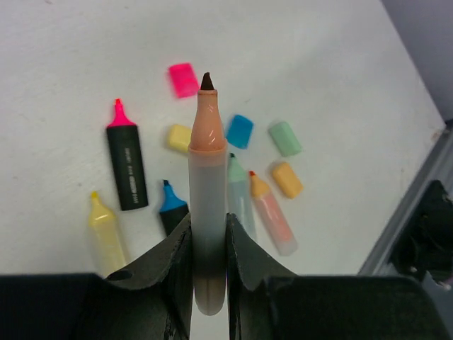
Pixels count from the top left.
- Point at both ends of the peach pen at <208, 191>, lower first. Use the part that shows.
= <209, 314> and <207, 73>
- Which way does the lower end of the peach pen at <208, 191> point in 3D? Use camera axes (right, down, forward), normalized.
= x=-0.01, y=0.96, z=0.28
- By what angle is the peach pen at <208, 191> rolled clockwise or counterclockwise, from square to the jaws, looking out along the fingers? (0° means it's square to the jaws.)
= 0°
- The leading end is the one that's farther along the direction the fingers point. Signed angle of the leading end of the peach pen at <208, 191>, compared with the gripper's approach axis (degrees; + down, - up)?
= -58
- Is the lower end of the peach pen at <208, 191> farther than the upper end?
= yes
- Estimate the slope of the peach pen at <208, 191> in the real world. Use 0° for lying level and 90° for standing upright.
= 23°
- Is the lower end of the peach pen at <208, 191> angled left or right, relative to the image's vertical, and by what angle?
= 1° right
